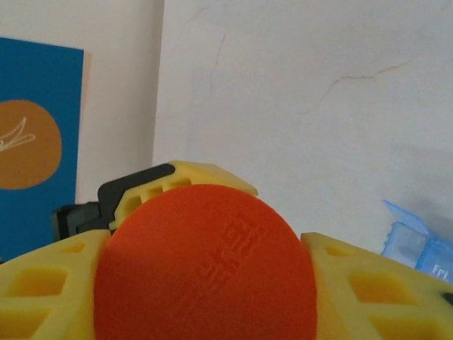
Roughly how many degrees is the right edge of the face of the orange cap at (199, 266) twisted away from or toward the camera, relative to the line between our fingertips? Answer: away from the camera by 1 deg
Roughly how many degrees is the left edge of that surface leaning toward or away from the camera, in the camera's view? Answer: 0 deg
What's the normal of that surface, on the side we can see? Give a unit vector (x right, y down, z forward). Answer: x=0.07, y=-0.38, z=-0.92
